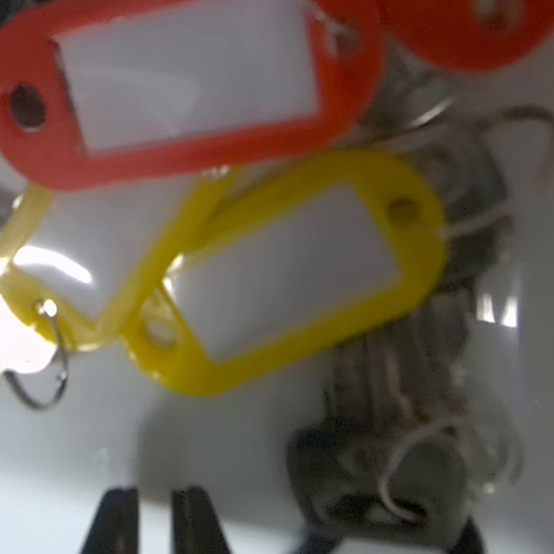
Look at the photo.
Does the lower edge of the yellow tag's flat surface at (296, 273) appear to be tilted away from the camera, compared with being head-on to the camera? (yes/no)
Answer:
yes
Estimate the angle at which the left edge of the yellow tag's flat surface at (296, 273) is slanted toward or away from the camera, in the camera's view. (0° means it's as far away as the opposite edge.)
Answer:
3° toward the camera
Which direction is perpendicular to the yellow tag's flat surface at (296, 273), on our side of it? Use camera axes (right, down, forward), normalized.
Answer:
[0.02, 0.43, -0.90]
